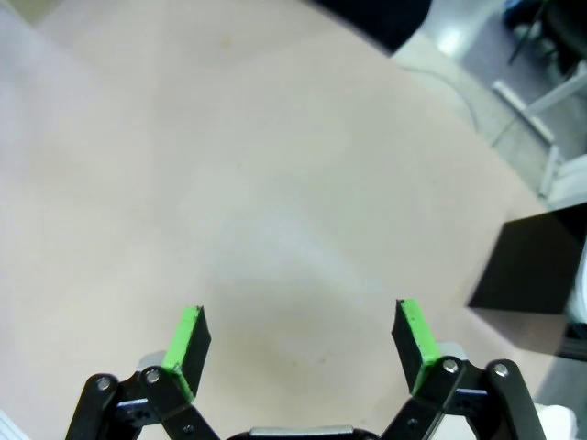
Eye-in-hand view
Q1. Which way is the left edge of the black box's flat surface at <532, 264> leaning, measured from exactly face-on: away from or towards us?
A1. away

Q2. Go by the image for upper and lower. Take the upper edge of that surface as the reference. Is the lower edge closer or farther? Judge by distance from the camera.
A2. closer

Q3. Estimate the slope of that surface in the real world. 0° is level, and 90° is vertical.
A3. 90 deg

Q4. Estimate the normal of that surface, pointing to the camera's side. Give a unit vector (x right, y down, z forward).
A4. (-0.81, -0.59, -0.02)

